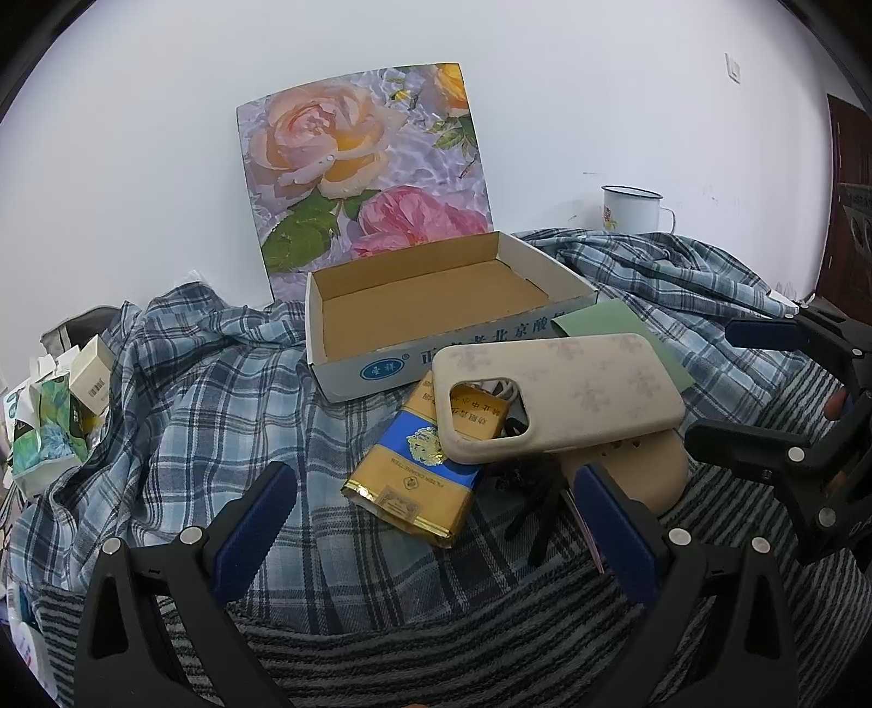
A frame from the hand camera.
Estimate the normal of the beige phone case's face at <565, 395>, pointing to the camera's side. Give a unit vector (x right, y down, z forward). (-0.02, -0.69, -0.72)
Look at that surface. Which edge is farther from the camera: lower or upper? The upper edge
